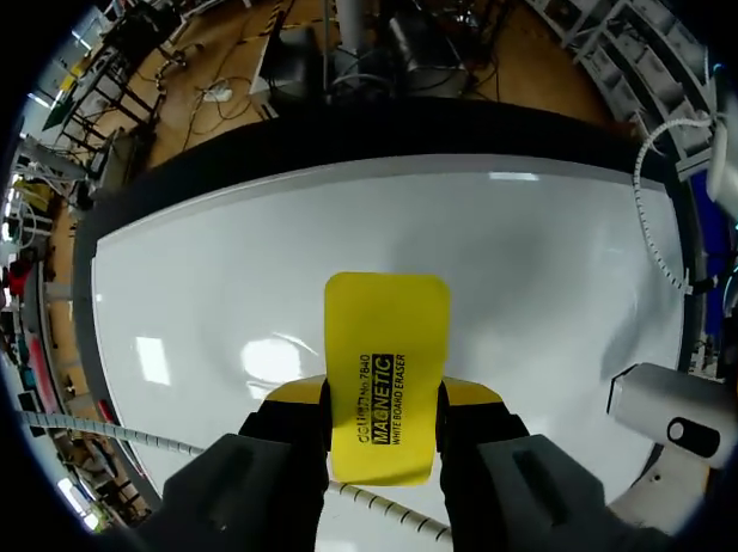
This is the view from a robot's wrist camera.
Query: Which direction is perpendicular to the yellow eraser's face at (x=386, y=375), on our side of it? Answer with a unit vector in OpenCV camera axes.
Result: (-0.06, -0.04, -1.00)
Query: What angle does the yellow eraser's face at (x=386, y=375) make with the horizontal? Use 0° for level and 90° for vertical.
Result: 1 degree
